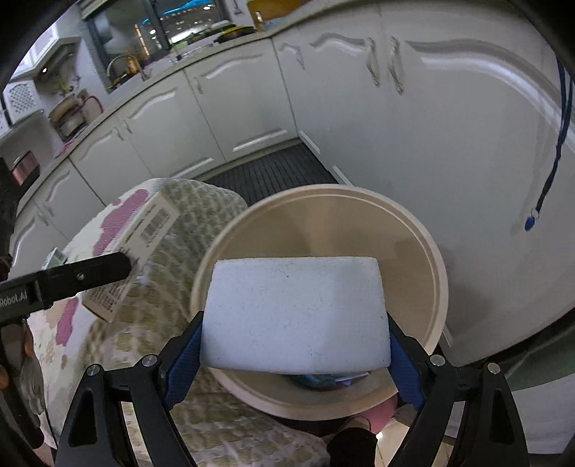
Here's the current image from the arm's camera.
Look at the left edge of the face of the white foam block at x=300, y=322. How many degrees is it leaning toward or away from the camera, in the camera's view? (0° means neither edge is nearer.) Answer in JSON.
{"direction": "away", "degrees": 2}

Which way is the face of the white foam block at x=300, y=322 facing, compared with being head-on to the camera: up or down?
Up.

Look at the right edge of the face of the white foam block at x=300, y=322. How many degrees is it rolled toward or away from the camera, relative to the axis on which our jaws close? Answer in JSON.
{"direction": "toward", "degrees": 5}

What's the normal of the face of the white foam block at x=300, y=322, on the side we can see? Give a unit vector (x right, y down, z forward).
(-0.09, -0.60, -0.80)

